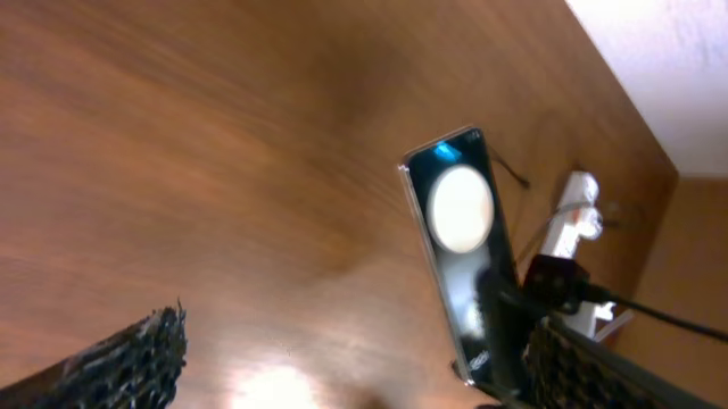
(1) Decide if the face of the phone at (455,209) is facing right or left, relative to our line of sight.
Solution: right
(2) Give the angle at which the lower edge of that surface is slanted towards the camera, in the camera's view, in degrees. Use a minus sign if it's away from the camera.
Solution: -6
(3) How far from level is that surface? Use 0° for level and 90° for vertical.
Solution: 5 degrees
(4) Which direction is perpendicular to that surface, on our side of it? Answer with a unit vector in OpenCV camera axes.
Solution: [0.49, 0.07, -0.87]
